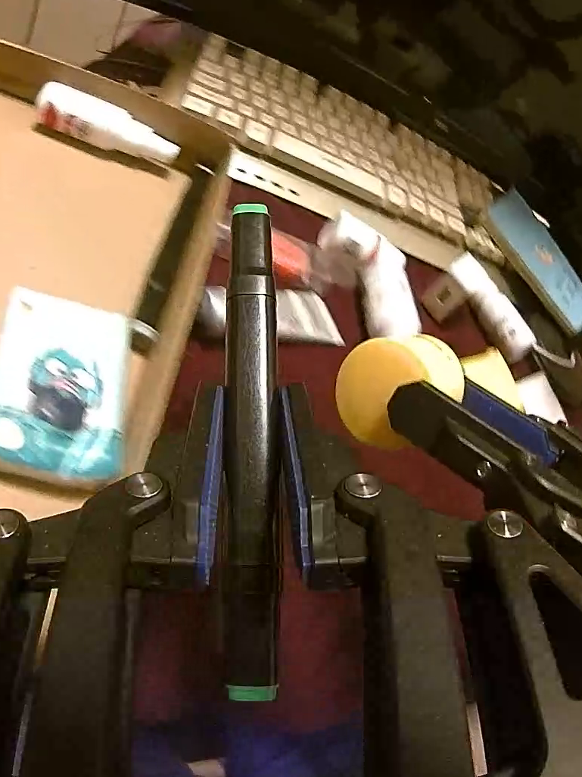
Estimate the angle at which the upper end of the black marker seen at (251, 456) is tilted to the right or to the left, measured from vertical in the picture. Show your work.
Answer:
Ends: upper (251, 204); lower (251, 704)
Result: 0 degrees
